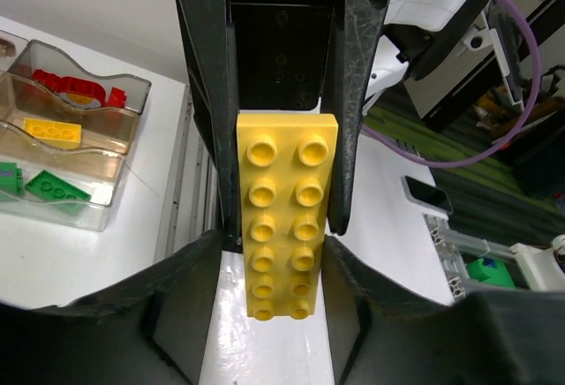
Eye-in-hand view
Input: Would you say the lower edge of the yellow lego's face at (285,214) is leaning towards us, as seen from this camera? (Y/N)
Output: N
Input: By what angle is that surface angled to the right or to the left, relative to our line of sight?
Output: 5 deg right
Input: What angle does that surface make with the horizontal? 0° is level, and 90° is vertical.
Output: 73 deg
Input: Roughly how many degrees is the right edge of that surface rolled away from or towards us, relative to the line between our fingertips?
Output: 4 deg away
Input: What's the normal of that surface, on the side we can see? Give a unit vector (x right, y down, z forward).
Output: x=0.07, y=0.54, z=-0.84
